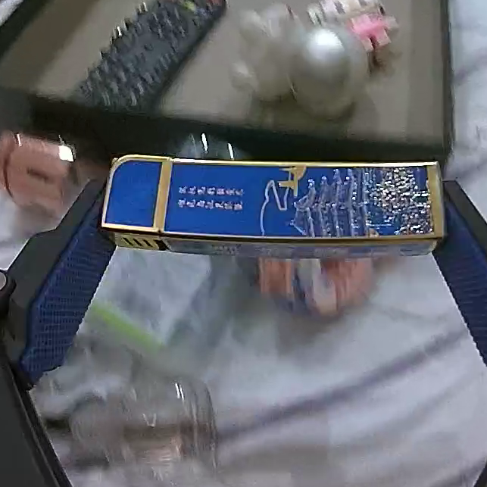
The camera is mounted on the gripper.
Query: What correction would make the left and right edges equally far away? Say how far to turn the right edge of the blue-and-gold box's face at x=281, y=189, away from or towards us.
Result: Turn it away from us by 2°.
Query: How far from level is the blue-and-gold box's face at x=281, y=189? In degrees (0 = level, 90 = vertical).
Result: 4°.
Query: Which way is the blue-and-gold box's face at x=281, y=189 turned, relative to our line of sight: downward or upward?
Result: Up.
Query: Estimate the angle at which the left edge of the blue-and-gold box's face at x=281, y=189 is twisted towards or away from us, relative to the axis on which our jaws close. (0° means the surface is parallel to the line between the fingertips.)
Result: Away by 3°.
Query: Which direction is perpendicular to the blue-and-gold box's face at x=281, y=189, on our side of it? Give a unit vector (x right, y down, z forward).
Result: (-0.10, -0.40, -0.91)
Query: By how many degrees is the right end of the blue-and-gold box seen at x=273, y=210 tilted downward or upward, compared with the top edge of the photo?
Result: Down by 2°.
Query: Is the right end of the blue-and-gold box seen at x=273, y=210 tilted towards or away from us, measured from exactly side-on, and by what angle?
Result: Towards by 5°.
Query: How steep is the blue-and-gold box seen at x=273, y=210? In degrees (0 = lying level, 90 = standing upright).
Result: 3°.
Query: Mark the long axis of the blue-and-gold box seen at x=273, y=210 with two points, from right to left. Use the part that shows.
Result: x=443, y=209 and x=103, y=197
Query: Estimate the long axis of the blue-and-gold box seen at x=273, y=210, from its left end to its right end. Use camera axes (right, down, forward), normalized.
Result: (0.99, 0.05, -0.14)
